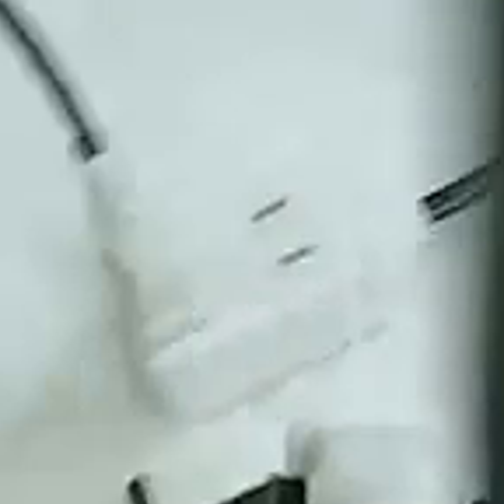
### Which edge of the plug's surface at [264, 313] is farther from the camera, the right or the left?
Left

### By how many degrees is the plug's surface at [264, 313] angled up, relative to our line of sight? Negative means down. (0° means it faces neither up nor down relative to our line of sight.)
32

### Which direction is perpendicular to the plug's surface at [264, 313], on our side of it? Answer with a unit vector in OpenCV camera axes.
(-0.17, -0.56, -0.81)

